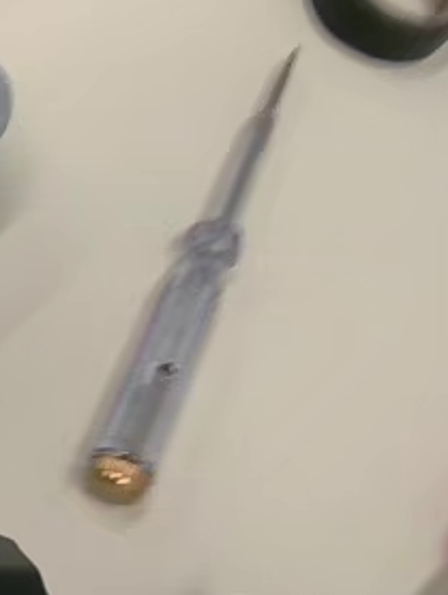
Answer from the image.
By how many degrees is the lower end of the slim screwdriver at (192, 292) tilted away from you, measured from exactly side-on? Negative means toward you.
-46

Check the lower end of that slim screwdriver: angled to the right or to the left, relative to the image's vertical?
to the left

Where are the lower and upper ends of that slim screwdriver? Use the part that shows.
(107, 500) and (290, 48)

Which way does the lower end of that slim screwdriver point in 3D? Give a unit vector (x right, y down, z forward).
[-0.23, 0.70, -0.68]

